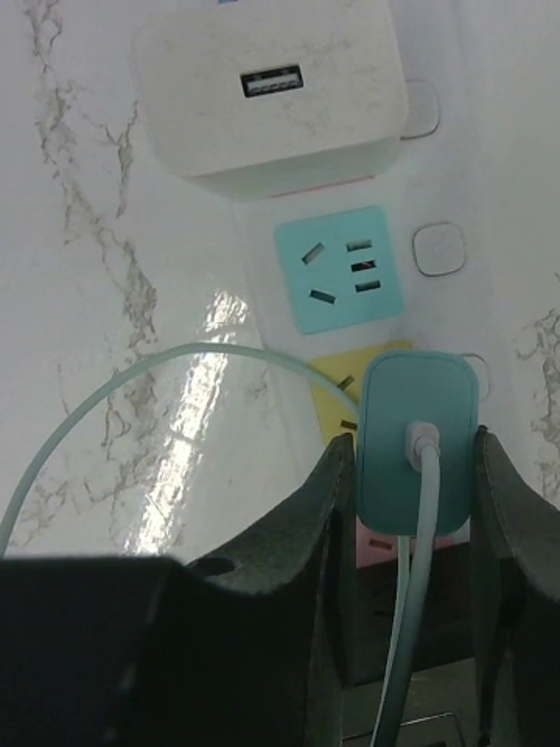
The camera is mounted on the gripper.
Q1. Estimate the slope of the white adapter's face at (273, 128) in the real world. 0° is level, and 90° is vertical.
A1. 4°

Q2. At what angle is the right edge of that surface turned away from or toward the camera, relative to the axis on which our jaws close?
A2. away from the camera by 5°

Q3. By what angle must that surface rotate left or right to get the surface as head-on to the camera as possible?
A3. turn it right by 8°

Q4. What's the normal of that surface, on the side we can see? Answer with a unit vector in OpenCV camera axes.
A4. (-0.14, 0.22, -0.97)

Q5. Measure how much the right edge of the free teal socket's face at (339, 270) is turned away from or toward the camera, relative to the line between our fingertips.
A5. away from the camera by 7°

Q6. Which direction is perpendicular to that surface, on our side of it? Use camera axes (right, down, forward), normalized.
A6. (-0.11, 0.15, -0.98)

